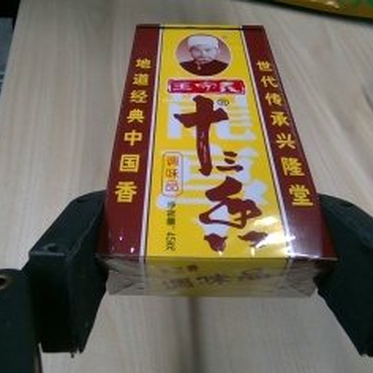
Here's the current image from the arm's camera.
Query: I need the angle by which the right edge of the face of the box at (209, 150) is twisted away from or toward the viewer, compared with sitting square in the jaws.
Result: 0 degrees.
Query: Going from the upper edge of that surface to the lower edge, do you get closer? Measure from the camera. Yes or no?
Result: Yes.
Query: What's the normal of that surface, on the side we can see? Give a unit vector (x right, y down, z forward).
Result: x=0.04, y=-0.64, z=-0.76
